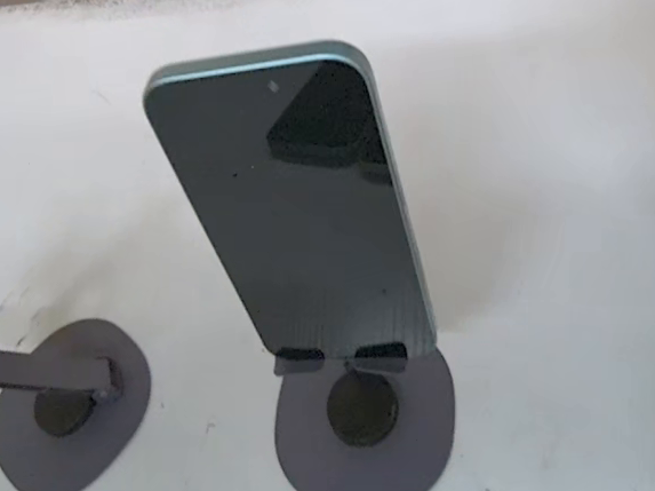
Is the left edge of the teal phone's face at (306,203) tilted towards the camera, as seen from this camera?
No.
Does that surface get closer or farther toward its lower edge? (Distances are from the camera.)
Farther.
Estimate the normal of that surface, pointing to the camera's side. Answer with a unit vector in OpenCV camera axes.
(-0.08, 0.79, -0.61)
